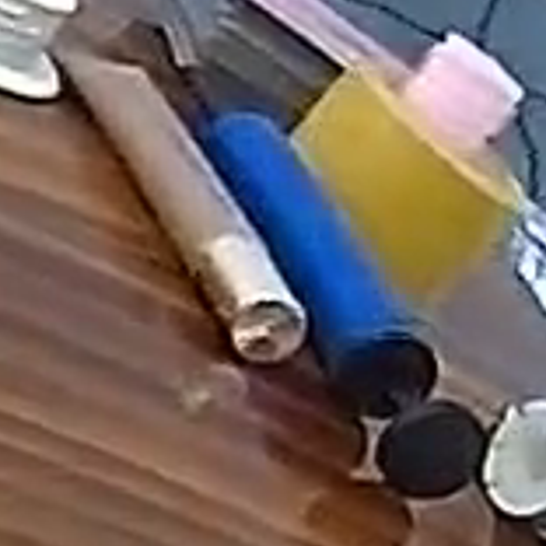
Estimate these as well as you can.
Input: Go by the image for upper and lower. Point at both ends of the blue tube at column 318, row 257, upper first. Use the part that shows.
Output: column 225, row 108 and column 406, row 409
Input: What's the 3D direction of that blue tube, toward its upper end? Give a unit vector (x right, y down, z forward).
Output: (-0.31, -0.60, 0.74)
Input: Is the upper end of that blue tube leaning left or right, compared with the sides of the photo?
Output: left
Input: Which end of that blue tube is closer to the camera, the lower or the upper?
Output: lower
